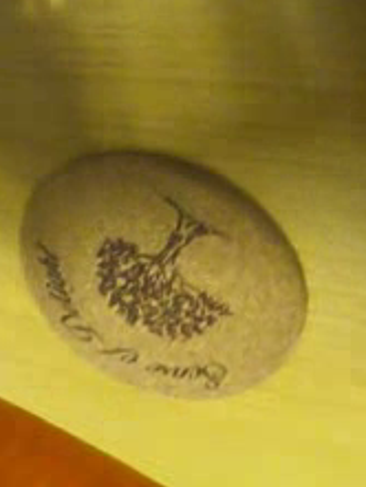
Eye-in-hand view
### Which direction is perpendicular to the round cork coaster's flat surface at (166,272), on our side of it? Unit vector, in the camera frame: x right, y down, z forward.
x=-0.40, y=0.55, z=-0.73

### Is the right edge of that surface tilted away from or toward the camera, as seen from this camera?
toward

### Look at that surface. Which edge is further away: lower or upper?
lower

